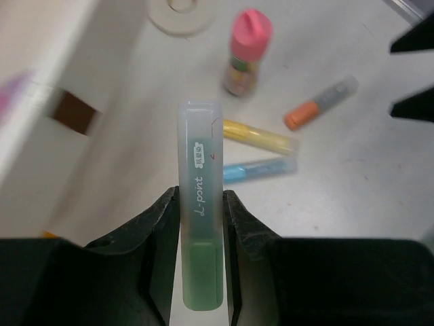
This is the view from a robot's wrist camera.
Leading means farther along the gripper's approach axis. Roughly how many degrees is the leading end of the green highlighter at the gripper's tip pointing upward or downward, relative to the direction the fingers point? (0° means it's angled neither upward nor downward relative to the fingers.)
45 degrees upward.
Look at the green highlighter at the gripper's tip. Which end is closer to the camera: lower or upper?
The upper end.
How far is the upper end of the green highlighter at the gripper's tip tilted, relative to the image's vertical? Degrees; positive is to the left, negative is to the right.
1
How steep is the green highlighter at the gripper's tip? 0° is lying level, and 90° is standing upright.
15 degrees.
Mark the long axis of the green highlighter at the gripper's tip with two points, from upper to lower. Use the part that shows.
(199, 102) and (204, 310)
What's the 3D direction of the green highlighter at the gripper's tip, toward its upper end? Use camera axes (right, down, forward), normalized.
x=-0.02, y=-1.00, z=-0.09
